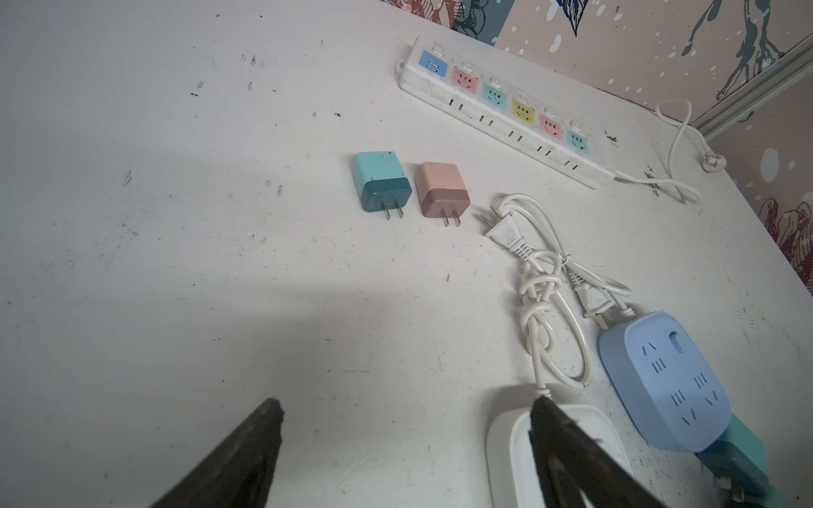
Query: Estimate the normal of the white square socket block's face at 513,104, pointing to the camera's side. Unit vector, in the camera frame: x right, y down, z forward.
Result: x=0.32, y=-0.43, z=-0.84
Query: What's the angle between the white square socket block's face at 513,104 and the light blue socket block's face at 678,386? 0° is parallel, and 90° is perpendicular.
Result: 1°
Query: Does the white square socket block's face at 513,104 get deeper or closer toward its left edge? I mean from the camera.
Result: closer
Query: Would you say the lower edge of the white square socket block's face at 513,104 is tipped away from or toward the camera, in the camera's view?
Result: toward the camera
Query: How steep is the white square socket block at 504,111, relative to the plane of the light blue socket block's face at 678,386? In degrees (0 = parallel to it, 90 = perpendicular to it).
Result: 0°
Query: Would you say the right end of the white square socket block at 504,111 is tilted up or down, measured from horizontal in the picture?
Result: down
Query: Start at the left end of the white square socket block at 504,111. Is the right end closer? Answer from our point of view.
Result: nope
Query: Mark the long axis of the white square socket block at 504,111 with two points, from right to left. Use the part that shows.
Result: 617,173 and 400,55
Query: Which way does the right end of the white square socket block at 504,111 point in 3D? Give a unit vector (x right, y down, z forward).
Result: x=0.92, y=0.37, z=0.16
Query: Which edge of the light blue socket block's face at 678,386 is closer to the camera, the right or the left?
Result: the left edge
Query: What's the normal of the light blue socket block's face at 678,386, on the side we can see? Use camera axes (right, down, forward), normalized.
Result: x=0.32, y=-0.45, z=-0.83
